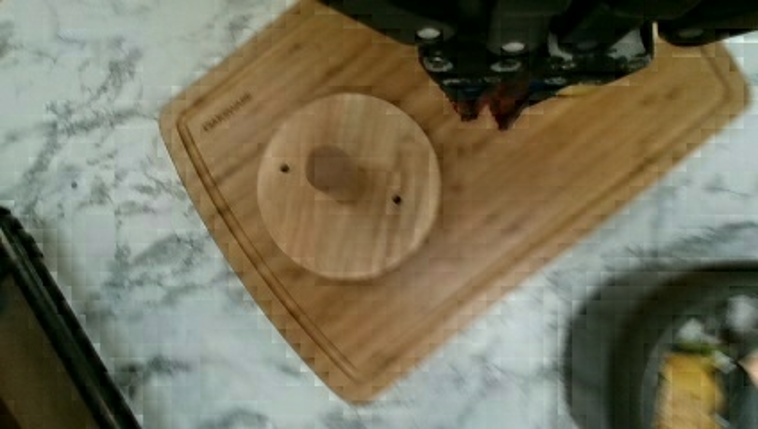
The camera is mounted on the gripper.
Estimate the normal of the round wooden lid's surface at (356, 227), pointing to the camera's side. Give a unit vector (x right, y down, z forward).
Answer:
[-0.14, -0.12, -0.98]
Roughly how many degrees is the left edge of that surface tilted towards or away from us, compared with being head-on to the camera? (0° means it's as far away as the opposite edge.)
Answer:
away by 10 degrees
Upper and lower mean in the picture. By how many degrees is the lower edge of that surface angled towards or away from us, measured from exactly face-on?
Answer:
towards by 6 degrees
